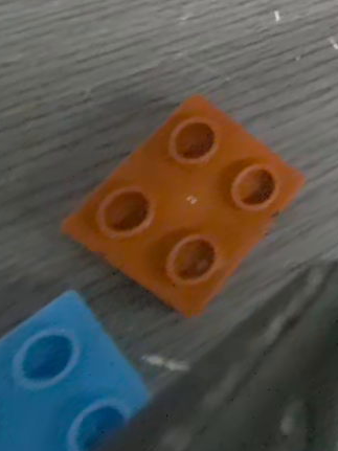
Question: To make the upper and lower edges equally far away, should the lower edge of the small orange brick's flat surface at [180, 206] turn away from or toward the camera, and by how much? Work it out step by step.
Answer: Normal (right, down, forward): x=0.04, y=-0.07, z=-1.00
Result: Turn it away from the camera by 5 degrees

